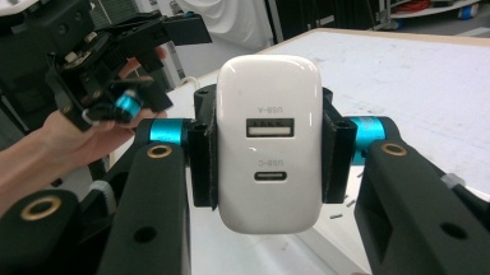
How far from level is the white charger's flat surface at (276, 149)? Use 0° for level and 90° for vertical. 65 deg
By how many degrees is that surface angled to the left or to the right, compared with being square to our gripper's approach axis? 4 deg to the left
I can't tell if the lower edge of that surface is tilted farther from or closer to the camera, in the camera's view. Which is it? farther from the camera
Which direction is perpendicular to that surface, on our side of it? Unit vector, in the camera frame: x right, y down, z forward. (-0.04, 0.12, -0.99)
